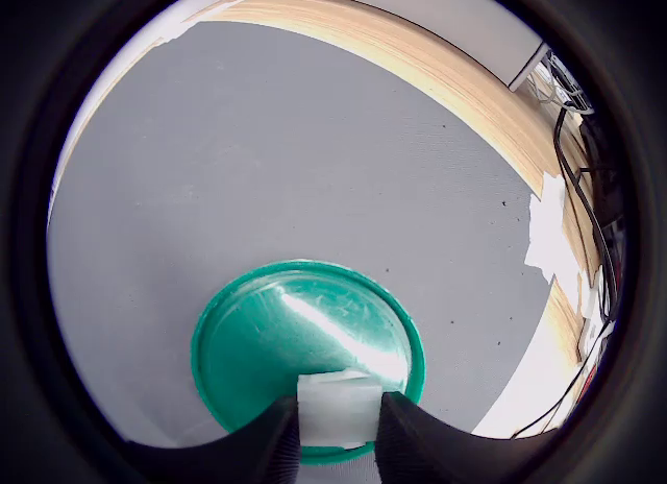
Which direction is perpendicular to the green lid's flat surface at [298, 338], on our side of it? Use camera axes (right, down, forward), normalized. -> (0.09, -0.21, -0.97)
